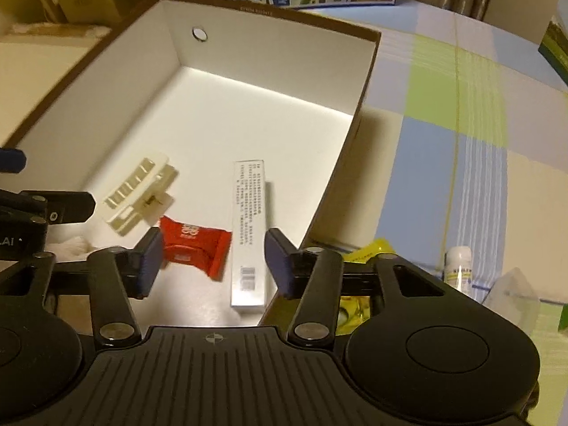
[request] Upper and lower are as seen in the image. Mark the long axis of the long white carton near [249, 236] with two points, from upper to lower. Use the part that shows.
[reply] [249, 159] and [247, 311]
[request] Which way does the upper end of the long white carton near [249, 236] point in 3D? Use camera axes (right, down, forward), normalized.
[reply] [-0.05, -0.91, 0.42]
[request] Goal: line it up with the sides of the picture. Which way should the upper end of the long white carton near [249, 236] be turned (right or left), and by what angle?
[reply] turn it 1 degree left
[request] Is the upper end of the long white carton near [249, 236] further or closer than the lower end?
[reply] further
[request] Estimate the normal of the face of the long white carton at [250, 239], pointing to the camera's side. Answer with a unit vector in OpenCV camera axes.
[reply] [-0.02, -0.42, -0.91]
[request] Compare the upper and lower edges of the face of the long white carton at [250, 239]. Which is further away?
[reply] upper
